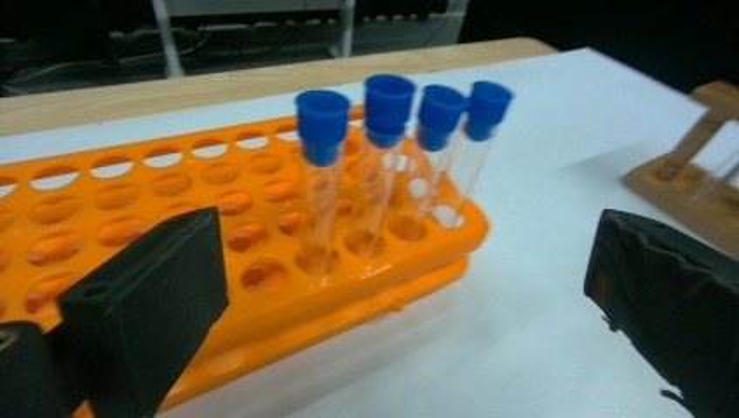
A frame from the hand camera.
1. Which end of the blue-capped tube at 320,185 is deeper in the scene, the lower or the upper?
The lower end
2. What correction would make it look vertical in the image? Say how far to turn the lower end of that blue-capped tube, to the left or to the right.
Turn it to the right by 3°
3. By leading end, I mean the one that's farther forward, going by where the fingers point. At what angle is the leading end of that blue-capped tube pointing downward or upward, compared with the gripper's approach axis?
Downward by 61°
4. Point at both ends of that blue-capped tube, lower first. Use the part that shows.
316,275 and 325,92
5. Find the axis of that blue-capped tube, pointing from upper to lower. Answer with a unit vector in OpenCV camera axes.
x=-0.13, y=0.67, z=0.73
